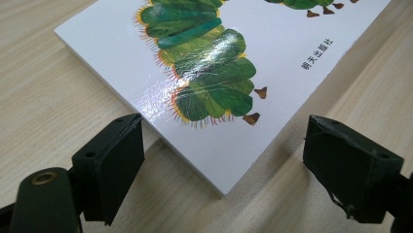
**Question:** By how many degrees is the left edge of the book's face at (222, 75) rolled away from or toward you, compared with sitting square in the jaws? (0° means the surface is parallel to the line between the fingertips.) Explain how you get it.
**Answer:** Normal (right, down, forward): (0.01, -0.40, -0.92)
Line between the fingertips: (1.00, 0.00, 0.00)
Result: 1° toward me.

